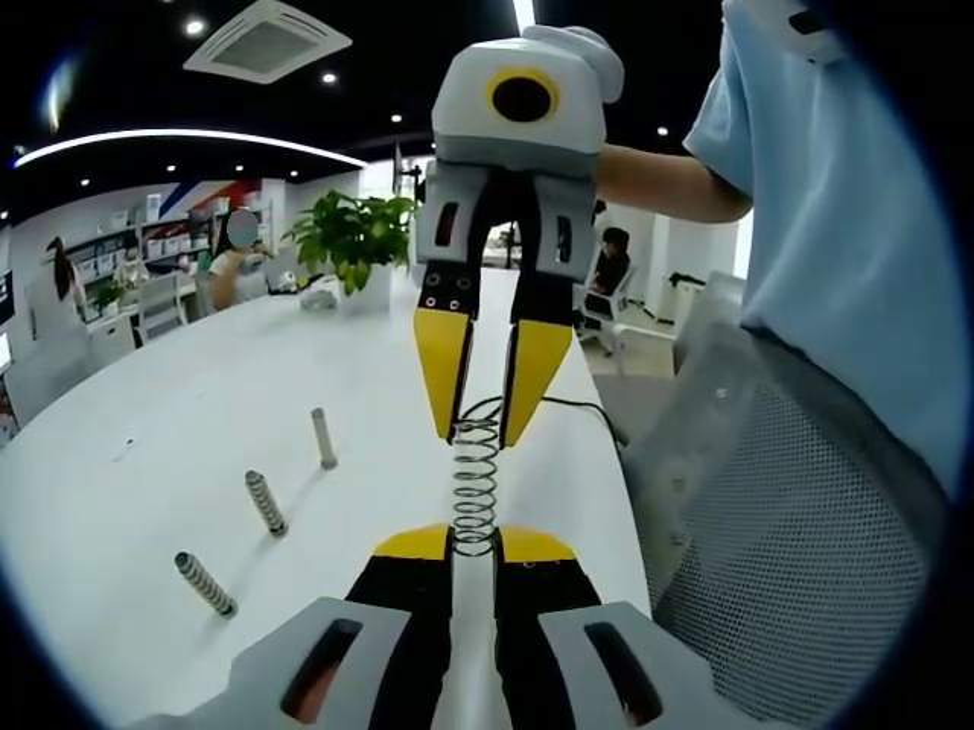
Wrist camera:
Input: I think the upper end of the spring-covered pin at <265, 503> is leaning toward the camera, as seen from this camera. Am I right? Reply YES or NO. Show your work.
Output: Ends: upper <250, 470>; lower <282, 535>
Axis, lower to upper (right, down, forward): x=0.05, y=-0.92, z=-0.38
Result: YES
